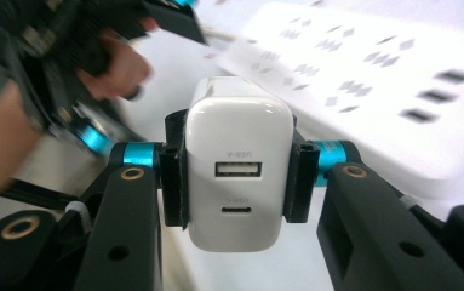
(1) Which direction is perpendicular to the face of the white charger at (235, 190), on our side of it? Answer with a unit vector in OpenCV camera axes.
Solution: (0.03, 0.34, -0.94)
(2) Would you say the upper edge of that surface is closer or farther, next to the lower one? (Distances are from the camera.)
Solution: Closer
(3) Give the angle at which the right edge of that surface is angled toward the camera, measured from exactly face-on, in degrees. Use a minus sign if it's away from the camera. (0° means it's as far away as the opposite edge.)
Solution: -3
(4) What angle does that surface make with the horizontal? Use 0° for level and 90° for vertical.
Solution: 57°
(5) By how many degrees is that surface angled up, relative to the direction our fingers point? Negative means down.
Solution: -2
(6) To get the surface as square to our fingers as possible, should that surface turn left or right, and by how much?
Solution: Turn it 3° right
